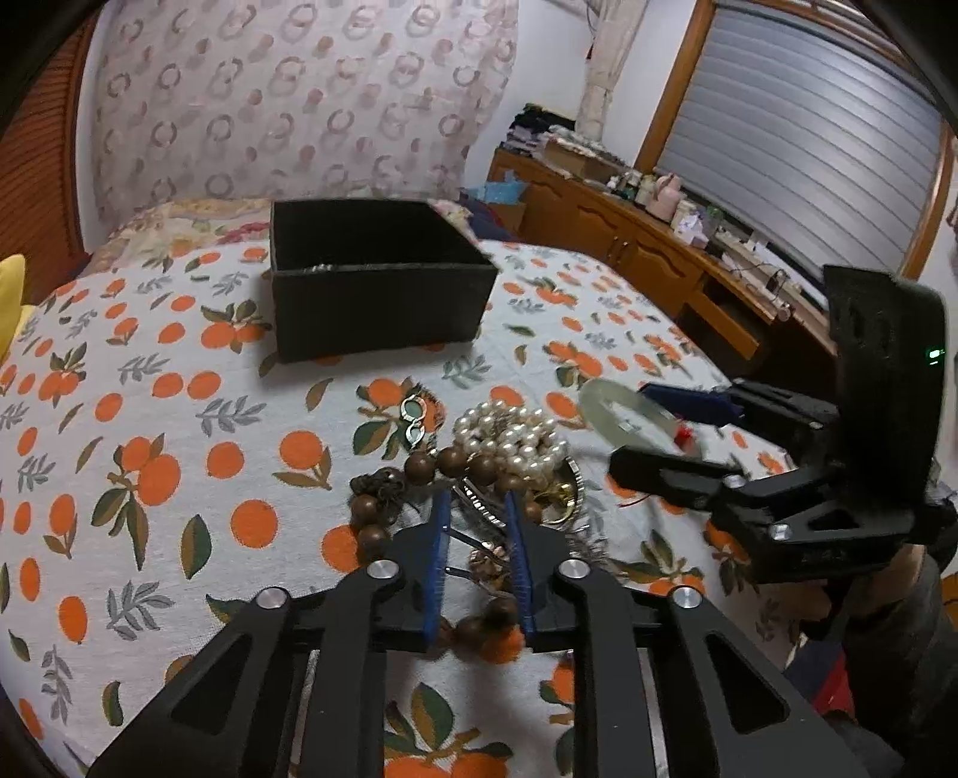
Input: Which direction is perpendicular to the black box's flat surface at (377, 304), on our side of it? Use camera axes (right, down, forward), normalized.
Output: [0.45, 0.71, -0.54]
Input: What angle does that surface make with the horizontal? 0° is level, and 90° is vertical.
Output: 88 deg.
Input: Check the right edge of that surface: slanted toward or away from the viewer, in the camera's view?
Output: Away from the viewer.
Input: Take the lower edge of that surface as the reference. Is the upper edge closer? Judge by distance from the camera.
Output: Yep.
